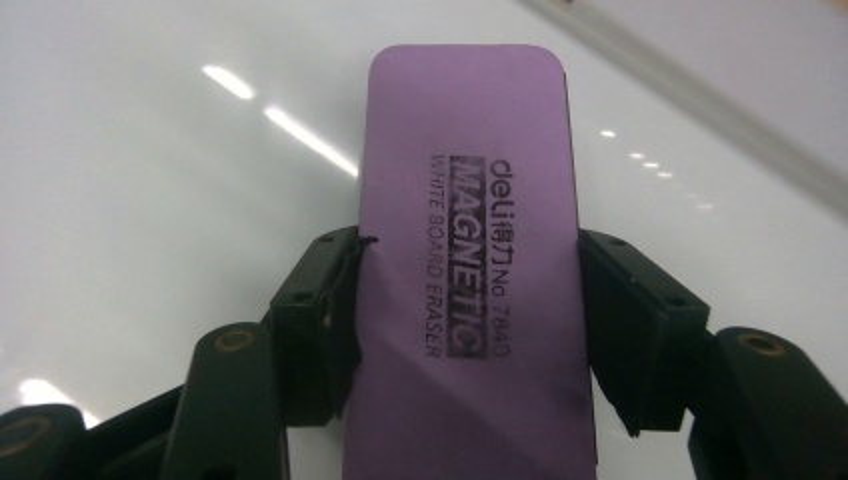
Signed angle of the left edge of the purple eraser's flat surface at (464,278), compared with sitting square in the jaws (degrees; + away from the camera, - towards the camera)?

2

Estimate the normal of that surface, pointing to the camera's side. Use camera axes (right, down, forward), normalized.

[-0.03, -0.22, -0.97]

